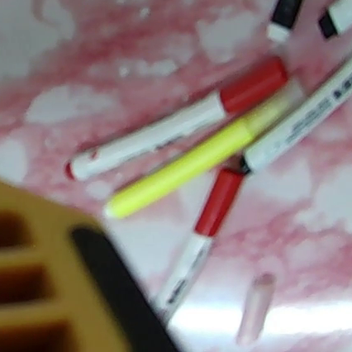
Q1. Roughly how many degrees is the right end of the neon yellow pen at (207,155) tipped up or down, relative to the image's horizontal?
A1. 33° up

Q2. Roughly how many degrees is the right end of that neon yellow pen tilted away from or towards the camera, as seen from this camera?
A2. 17° towards

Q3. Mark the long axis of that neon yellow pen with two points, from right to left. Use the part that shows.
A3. (301,87) and (105,212)

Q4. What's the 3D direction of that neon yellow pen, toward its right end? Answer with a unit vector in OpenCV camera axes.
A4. (0.83, -0.44, -0.34)

